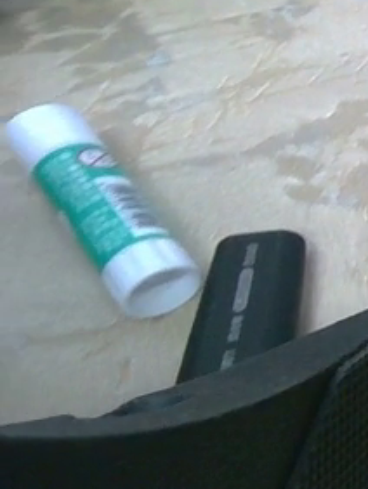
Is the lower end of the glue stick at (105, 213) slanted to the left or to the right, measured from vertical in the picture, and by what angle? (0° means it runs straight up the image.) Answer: 35 deg to the right.
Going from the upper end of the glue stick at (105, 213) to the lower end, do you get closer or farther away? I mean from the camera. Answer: Closer.
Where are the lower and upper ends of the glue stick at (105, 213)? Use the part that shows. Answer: (173, 310) and (30, 108)
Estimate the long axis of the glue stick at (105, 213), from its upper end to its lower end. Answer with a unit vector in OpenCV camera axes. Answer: (0.41, 0.66, -0.63)
